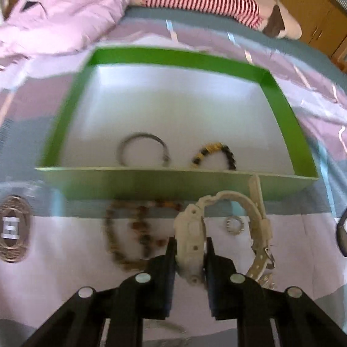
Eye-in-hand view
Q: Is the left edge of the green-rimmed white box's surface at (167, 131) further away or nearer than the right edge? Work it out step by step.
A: Normal (right, down, forward): [0.14, -0.45, -0.88]
Result: Nearer
